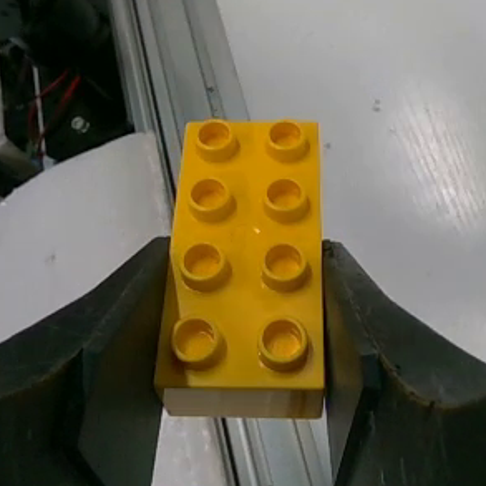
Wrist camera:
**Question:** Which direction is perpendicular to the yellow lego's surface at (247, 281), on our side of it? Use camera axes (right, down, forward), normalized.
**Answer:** [-0.07, -0.52, -0.85]

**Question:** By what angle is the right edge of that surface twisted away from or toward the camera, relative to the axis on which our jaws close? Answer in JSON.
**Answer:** {"direction": "toward", "degrees": 2}

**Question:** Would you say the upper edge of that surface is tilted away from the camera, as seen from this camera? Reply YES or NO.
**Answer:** YES

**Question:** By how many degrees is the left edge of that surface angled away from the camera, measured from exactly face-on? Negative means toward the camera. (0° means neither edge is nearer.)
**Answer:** 4

